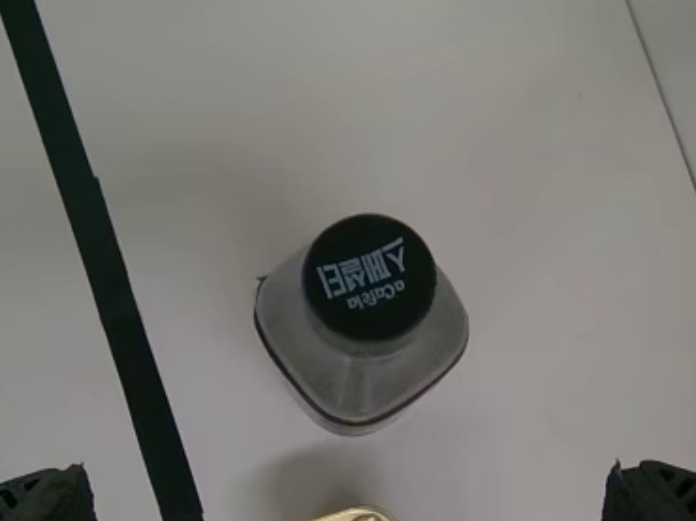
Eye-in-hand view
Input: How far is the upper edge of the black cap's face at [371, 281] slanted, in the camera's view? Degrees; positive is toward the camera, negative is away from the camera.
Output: -16
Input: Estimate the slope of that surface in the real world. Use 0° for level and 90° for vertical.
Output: 0 degrees
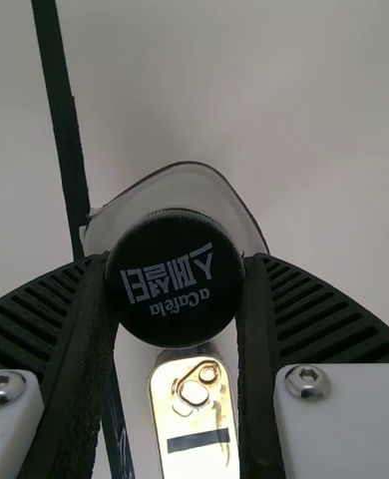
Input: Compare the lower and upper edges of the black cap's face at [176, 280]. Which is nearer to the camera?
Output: The upper edge
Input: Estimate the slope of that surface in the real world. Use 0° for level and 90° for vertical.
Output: 8 degrees
